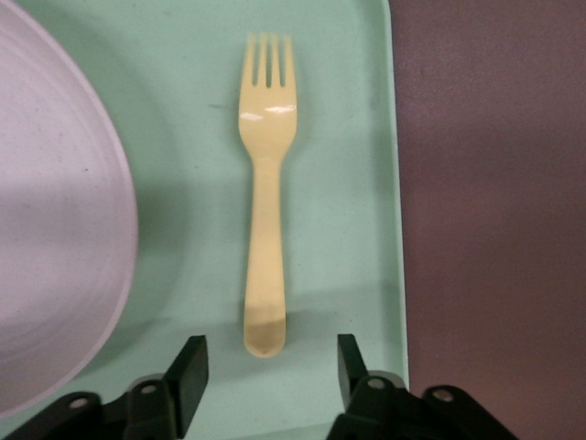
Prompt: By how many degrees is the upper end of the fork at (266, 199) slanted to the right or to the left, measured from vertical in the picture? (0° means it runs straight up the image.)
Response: To the right by 1 deg

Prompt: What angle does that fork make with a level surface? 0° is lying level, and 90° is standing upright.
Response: 1 deg

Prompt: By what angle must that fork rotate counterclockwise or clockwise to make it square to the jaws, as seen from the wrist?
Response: Turn it counterclockwise by 2 deg

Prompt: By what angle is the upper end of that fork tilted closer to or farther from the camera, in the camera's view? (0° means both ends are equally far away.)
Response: Closer to the camera by 10 deg

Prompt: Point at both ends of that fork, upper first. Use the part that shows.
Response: (269, 34) and (264, 357)

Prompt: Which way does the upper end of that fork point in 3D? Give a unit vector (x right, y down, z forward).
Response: (0.03, -0.98, -0.20)

